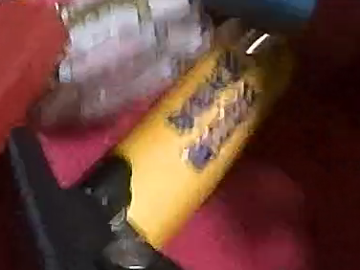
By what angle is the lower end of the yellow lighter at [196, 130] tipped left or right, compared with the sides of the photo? left by 38°
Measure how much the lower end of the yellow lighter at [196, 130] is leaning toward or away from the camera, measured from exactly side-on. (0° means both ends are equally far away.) toward by 31°
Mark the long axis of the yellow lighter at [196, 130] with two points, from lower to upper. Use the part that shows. [116, 225] and [270, 30]
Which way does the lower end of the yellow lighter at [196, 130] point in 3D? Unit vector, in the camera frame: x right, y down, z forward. x=-0.57, y=0.67, z=-0.47
